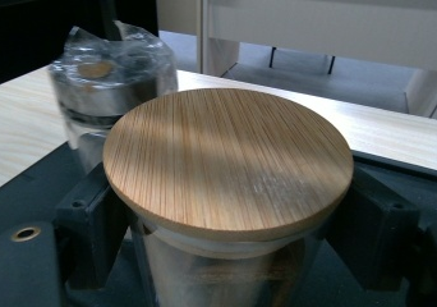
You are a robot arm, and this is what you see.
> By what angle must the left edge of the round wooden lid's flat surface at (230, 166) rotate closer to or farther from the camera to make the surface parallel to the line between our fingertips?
0 degrees
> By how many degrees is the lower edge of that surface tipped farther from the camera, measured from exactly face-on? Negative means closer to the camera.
-51
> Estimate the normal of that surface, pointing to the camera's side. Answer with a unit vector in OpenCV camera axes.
x=0.06, y=-0.80, z=-0.60
